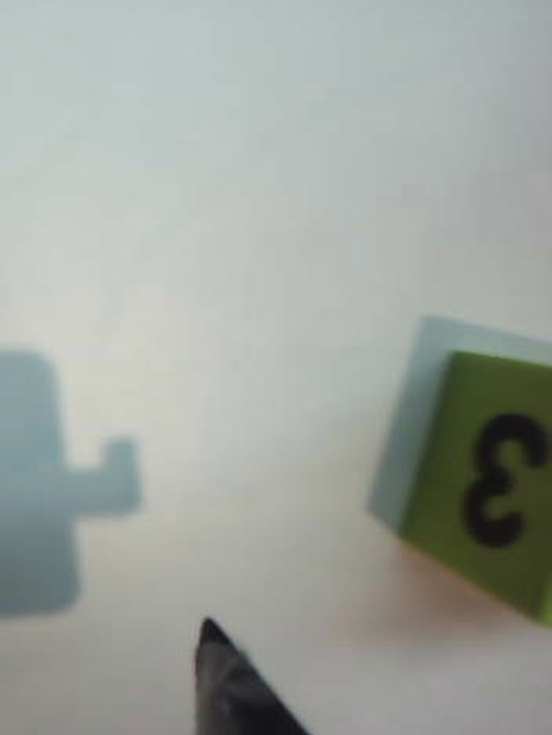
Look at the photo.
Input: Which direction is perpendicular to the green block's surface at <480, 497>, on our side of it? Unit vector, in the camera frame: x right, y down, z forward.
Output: (-0.86, -0.20, -0.46)
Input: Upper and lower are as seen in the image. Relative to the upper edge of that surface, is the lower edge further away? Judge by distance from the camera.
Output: no
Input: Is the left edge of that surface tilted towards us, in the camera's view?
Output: no
